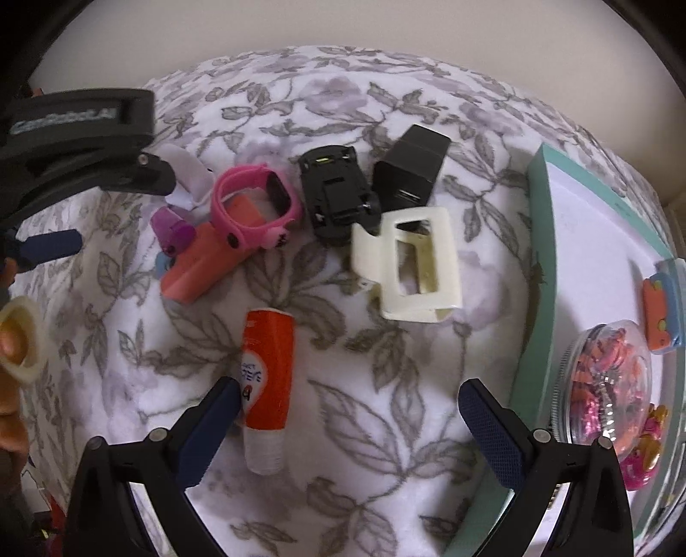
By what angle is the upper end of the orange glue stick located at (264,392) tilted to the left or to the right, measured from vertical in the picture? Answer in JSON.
{"direction": "right", "degrees": 2}
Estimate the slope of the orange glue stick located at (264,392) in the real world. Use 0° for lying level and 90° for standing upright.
8 degrees.
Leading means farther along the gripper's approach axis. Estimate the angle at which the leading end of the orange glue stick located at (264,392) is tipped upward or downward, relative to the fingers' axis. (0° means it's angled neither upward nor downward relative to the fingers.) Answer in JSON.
{"direction": "up", "degrees": 66}
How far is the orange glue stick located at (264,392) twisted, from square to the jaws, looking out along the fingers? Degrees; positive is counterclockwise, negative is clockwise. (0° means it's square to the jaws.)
-3
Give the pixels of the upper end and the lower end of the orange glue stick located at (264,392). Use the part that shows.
(270,308) and (265,475)
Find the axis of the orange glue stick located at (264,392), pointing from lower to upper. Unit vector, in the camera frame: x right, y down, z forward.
x=0.06, y=-0.97, z=0.25
